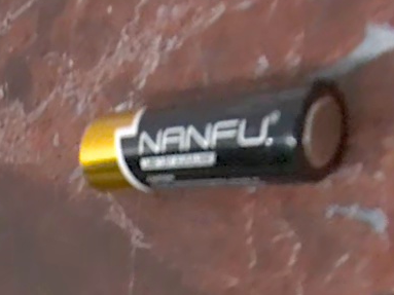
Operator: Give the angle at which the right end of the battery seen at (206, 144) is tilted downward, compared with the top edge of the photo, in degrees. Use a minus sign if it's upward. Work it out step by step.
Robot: Ends: right (346, 128); left (80, 157)
Result: -6
